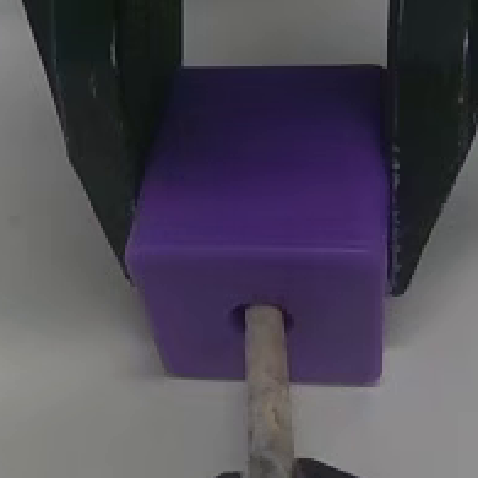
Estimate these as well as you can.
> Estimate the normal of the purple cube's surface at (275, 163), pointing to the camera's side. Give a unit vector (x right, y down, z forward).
(-0.11, -0.66, -0.74)
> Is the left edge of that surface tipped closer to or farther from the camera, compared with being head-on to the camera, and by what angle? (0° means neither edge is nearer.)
farther by 7°
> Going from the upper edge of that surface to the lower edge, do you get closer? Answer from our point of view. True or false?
true
